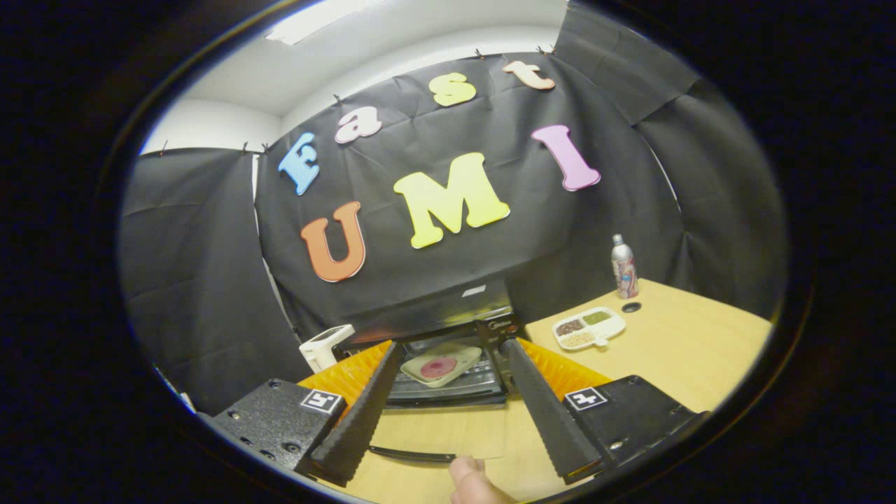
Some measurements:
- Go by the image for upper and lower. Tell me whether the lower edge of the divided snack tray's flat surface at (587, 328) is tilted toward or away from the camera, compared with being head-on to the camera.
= toward
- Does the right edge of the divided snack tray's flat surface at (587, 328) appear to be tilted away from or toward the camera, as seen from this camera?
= toward
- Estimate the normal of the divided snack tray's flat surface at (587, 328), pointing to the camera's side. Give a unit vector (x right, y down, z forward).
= (-0.34, -0.94, 0.04)
